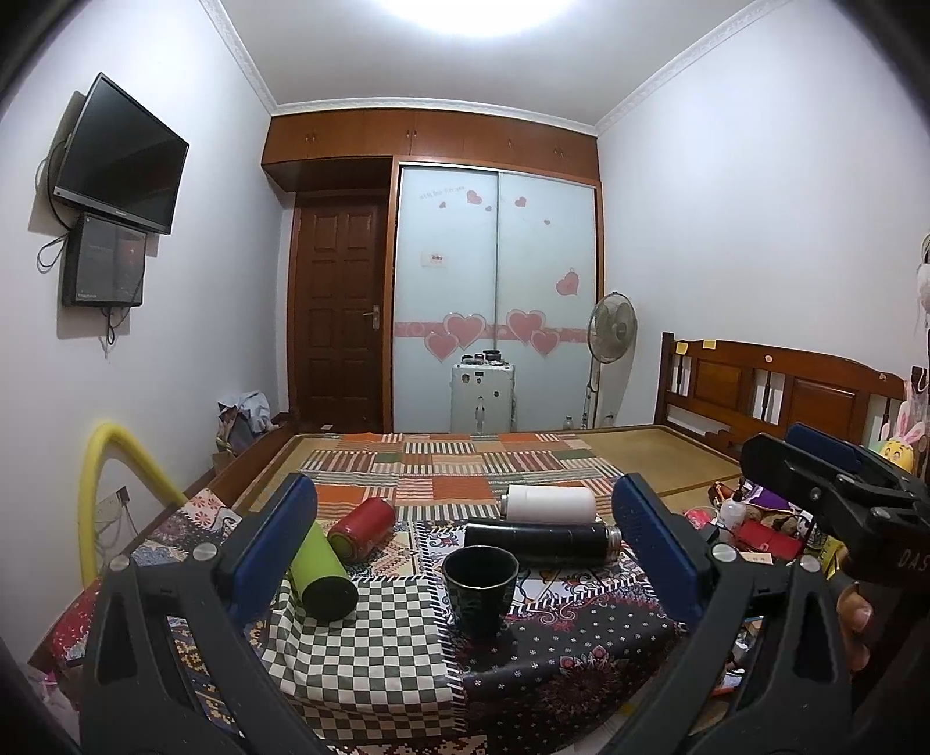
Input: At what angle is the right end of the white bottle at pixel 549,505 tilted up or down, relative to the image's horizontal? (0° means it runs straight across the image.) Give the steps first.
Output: Ends: right 597,503; left 500,506
Result: up by 1 deg
